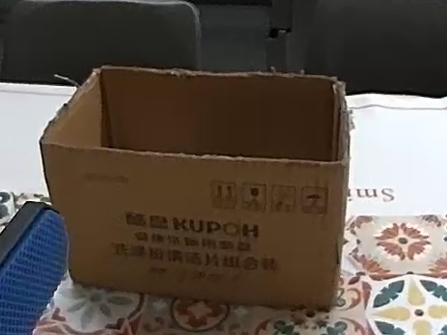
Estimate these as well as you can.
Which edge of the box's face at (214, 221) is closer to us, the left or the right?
the right edge
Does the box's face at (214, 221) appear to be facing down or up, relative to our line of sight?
down
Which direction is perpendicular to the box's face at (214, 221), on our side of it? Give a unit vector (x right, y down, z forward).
x=-0.16, y=0.56, z=-0.81
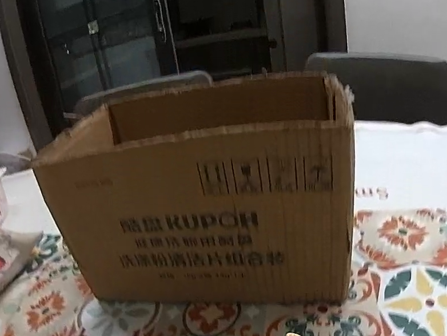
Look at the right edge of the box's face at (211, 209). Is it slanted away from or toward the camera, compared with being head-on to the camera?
toward the camera
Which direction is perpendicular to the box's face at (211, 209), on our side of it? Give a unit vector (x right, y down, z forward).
x=-0.19, y=0.47, z=-0.86
